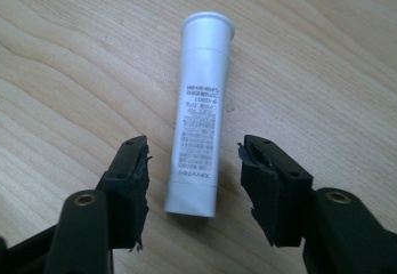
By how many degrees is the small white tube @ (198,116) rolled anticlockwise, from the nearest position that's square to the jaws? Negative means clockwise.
-8

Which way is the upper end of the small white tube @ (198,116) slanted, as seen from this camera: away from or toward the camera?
Away from the camera.

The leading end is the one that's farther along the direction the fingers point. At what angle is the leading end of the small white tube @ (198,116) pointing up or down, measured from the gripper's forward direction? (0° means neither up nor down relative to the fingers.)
Up by 59 degrees.

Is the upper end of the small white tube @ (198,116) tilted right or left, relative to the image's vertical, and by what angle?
Right by 6 degrees.

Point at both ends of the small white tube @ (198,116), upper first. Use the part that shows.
(209,11) and (187,215)

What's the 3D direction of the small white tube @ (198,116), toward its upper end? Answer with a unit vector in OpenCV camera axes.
x=0.10, y=-0.96, z=0.24

